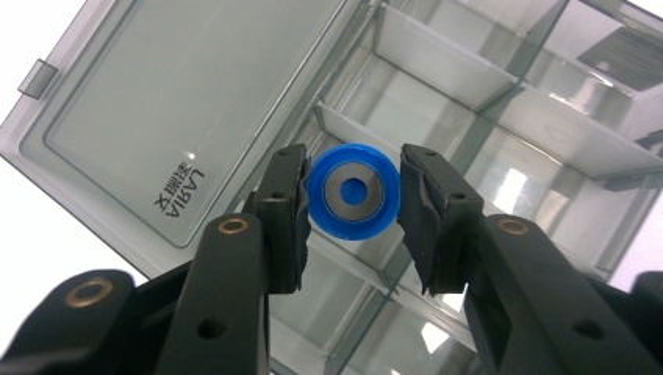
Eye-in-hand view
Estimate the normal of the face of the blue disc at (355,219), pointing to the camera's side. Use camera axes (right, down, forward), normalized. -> x=-0.02, y=0.05, z=-1.00
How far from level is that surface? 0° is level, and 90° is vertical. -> 7°
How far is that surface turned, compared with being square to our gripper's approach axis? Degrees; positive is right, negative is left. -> -1
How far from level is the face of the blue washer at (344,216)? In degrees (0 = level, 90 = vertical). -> 7°
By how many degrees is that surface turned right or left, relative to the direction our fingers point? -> 1° left
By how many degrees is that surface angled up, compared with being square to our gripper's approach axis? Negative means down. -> 15
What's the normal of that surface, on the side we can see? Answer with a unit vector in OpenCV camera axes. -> x=-0.03, y=0.05, z=-1.00
